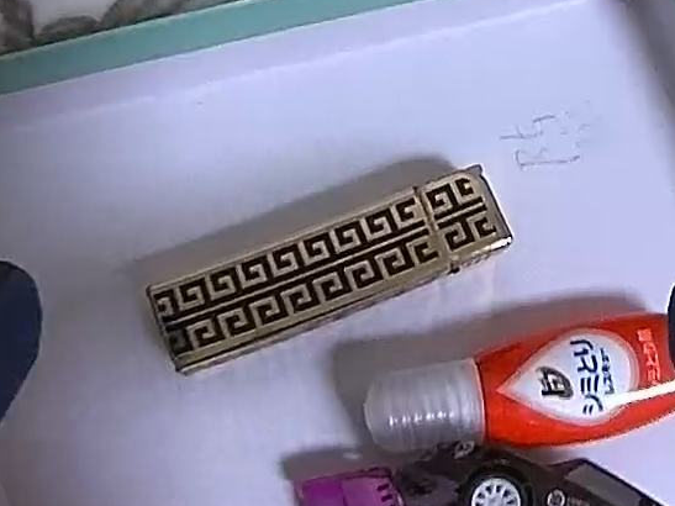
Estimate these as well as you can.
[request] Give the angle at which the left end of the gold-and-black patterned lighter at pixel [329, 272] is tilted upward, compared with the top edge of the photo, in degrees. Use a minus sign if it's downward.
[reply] -23
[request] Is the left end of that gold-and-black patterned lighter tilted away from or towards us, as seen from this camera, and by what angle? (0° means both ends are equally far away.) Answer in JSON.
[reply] {"direction": "towards", "degrees": 1}
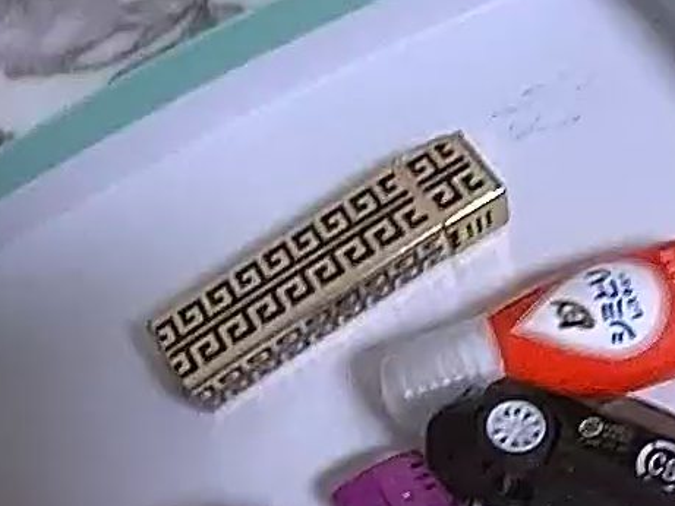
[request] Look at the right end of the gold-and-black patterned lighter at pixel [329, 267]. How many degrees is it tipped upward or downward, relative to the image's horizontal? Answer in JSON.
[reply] {"direction": "up", "degrees": 34}
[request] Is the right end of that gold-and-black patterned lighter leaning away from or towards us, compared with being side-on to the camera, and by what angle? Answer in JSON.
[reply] {"direction": "none", "degrees": 0}
